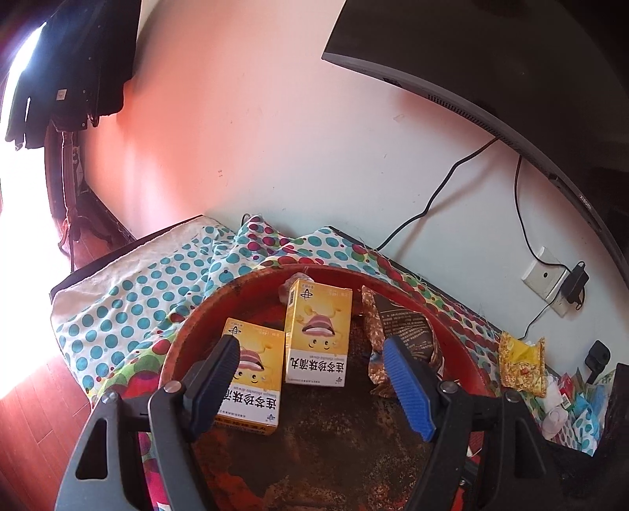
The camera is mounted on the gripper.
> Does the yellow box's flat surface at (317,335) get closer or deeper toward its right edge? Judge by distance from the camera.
Deeper.
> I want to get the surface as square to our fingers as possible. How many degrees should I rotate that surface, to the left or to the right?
Turn it 20° to the left.
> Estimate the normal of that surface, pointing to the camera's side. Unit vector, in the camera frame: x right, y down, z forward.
(0.32, -0.38, -0.87)
